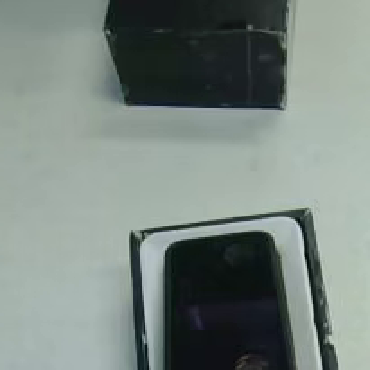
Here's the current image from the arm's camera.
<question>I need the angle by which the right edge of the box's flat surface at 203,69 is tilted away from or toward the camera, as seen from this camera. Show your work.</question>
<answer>Normal (right, down, forward): x=-0.12, y=0.73, z=-0.68
Result: 8 deg toward</answer>
